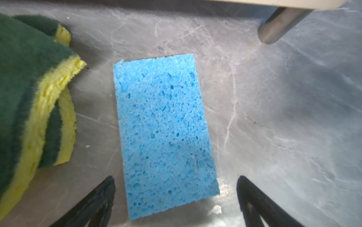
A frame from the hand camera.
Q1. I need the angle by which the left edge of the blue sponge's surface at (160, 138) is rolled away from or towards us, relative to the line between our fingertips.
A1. Towards us by 6 deg.

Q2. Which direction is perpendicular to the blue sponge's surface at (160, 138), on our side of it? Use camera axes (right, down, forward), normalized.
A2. x=0.14, y=-0.13, z=-0.98

